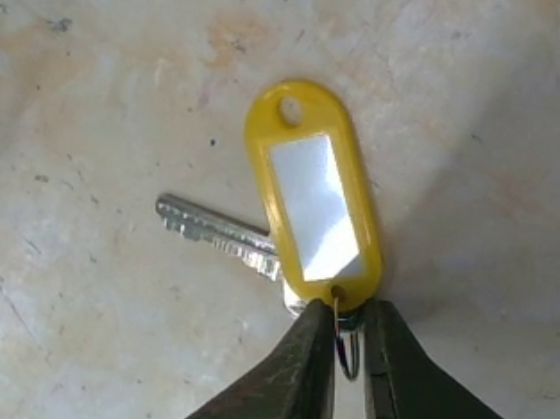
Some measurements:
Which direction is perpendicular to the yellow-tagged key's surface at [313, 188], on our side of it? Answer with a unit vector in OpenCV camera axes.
x=-0.42, y=0.33, z=-0.85
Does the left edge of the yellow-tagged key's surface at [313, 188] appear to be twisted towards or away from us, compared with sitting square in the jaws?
Away from us.
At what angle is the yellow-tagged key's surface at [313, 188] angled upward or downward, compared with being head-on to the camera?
19° downward.
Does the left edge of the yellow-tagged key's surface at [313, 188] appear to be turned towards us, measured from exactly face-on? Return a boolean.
False
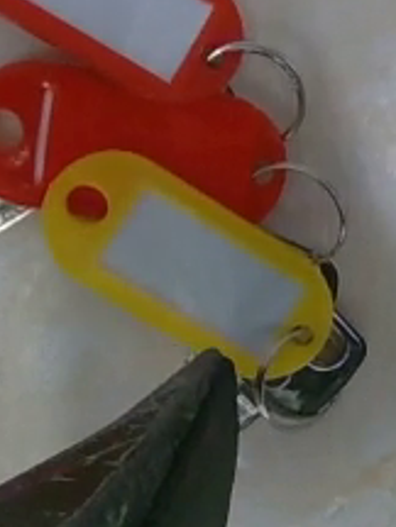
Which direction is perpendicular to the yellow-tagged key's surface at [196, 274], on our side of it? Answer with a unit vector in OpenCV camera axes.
x=-0.01, y=0.20, z=-0.98
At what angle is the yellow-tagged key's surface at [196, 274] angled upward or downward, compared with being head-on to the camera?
12° downward.
